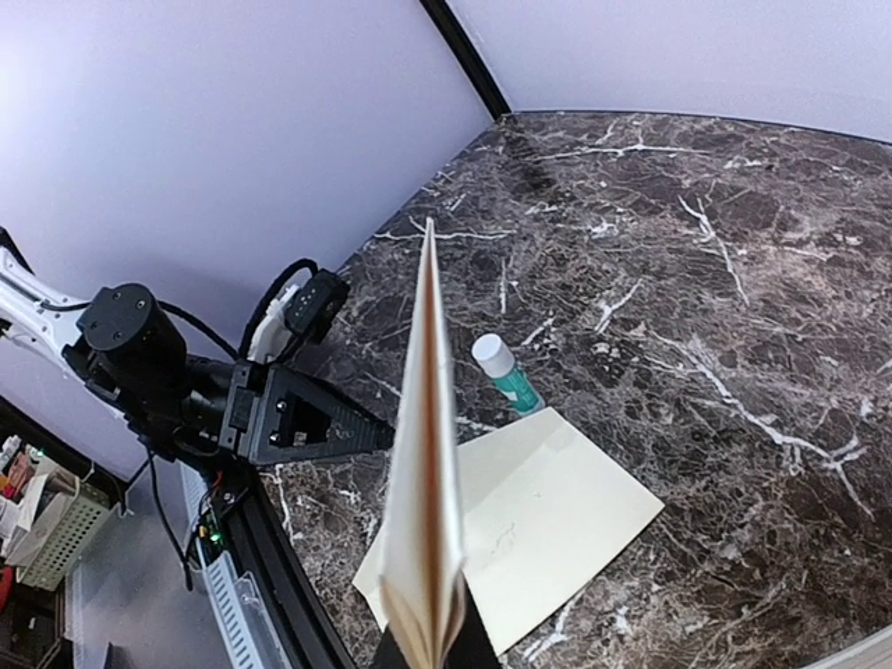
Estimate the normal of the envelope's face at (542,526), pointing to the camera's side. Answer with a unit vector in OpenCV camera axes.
(-0.49, -0.61, -0.62)
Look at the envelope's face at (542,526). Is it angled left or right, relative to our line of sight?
left
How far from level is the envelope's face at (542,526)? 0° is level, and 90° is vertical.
0 deg
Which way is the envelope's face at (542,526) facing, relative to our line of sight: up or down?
up
